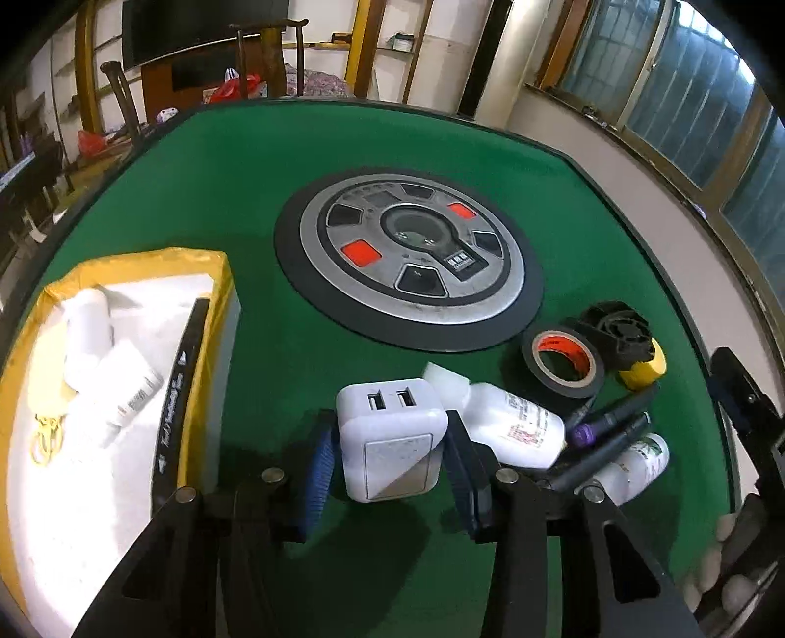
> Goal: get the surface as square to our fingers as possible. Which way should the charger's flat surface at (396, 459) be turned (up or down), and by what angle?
Turn it up by 10 deg.
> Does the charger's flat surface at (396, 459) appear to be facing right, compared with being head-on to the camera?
Yes.
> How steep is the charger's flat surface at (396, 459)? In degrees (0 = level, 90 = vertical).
57 deg.
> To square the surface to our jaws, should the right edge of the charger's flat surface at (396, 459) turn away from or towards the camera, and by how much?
Turn it towards the camera by 9 deg.
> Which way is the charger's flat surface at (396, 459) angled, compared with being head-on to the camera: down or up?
Down.
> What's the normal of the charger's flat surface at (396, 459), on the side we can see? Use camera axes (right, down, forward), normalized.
[0.18, 0.37, -0.91]
